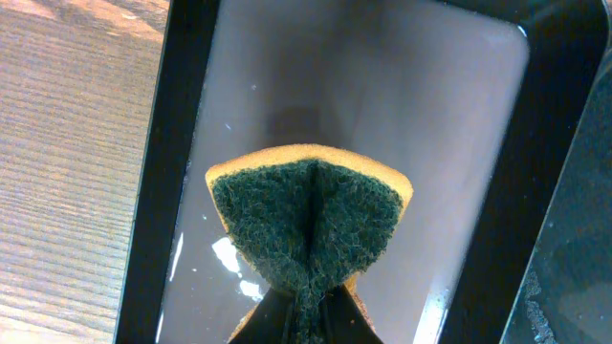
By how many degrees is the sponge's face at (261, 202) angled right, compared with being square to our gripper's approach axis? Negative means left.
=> -3
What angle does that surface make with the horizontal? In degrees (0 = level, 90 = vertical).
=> 17 degrees
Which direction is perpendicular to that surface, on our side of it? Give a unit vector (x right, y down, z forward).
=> (-0.05, -0.14, -0.99)
